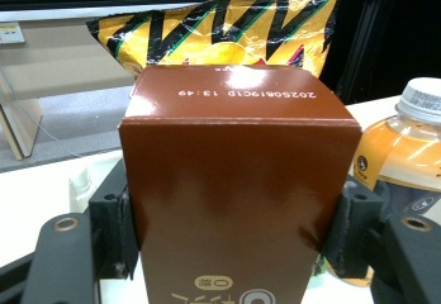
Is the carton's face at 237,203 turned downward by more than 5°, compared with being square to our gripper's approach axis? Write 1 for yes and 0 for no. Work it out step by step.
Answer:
Normal (right, down, forward): x=0.07, y=0.51, z=-0.86
Fingers: x=-0.07, y=-0.30, z=0.95
Result: 1
